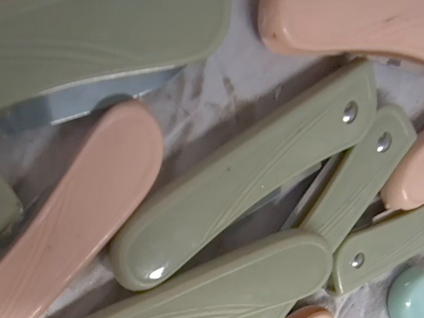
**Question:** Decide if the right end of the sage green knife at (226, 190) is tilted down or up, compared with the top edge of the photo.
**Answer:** Up

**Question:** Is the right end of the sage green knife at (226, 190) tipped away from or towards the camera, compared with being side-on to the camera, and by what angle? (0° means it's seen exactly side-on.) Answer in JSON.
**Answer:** {"direction": "away", "degrees": 29}

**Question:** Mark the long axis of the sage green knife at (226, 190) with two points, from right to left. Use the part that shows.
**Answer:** (379, 80) and (112, 272)

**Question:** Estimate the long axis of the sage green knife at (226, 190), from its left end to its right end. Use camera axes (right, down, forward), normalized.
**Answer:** (0.77, -0.46, 0.45)

